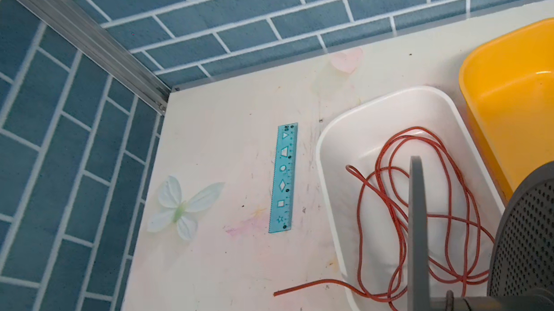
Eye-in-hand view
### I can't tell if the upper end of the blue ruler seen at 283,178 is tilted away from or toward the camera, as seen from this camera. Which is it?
Away

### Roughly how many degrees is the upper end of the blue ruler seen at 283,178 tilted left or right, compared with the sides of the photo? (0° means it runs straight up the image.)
5° right

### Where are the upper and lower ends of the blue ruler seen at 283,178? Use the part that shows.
288,121 and 279,233

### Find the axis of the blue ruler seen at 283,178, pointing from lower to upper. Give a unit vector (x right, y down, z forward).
[0.11, -0.82, 0.56]

